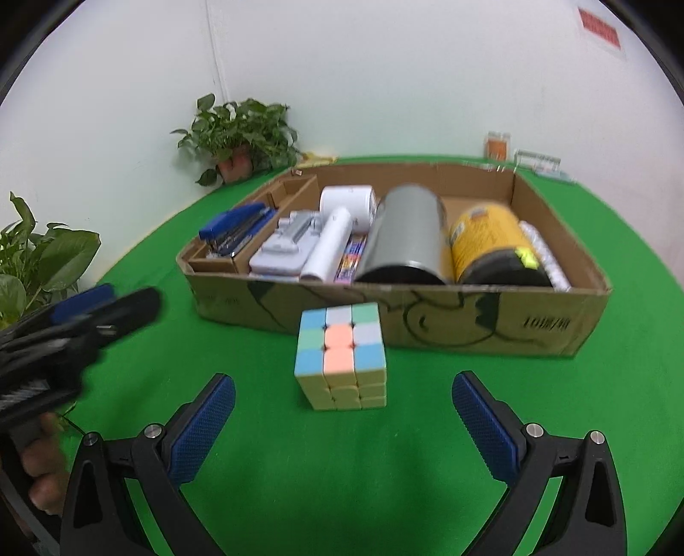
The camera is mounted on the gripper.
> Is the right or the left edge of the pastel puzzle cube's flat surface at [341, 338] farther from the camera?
The left edge
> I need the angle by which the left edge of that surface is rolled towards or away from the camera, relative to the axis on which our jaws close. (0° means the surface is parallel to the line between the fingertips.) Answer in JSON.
{"direction": "away", "degrees": 9}
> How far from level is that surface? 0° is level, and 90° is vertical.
1 deg
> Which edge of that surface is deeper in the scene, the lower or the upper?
The upper edge
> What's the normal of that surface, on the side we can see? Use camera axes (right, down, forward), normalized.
(-0.16, -0.78, -0.60)
